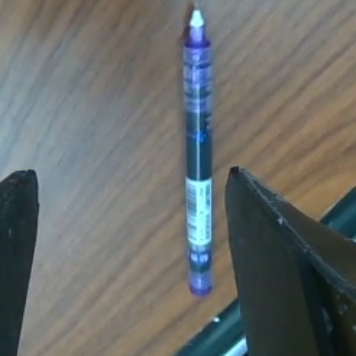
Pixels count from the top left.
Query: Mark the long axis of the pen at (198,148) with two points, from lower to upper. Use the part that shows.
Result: (199,294) and (196,6)
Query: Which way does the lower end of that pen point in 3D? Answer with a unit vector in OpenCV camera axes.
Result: x=0.02, y=0.84, z=0.54
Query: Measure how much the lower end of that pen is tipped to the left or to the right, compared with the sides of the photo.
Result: 0°
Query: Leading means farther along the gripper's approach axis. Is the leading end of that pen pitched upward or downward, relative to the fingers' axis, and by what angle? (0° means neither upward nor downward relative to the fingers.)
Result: 66° upward
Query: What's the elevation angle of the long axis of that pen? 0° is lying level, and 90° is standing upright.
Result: 1°
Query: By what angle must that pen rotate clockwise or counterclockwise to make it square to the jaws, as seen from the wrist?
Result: turn it 3° clockwise
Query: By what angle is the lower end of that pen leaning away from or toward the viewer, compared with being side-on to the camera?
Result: 32° away from the viewer
